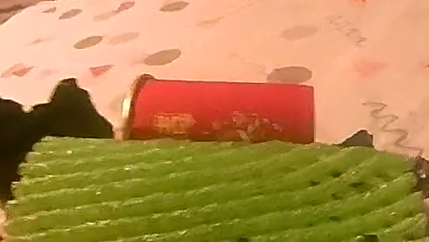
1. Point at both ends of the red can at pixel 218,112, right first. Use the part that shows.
315,116 and 121,108
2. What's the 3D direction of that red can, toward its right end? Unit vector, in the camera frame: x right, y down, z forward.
x=1.00, y=0.04, z=-0.01
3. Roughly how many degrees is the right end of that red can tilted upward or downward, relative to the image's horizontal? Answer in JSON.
{"direction": "down", "degrees": 2}
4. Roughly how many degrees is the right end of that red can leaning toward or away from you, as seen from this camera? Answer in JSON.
{"direction": "none", "degrees": 0}
